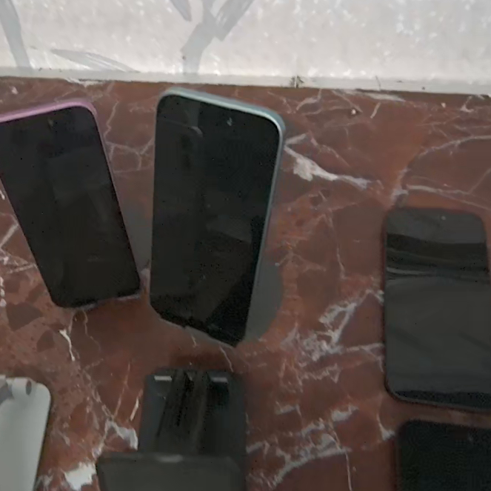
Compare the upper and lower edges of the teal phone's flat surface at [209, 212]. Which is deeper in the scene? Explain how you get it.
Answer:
Normal (right, down, forward): x=-0.33, y=0.49, z=-0.81
Result: the lower edge
